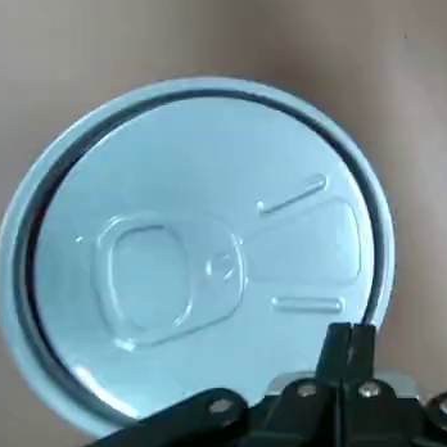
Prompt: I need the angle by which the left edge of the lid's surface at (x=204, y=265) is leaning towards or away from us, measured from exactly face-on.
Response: 4 degrees towards

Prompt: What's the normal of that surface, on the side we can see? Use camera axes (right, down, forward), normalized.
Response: (0.11, 0.03, -0.99)

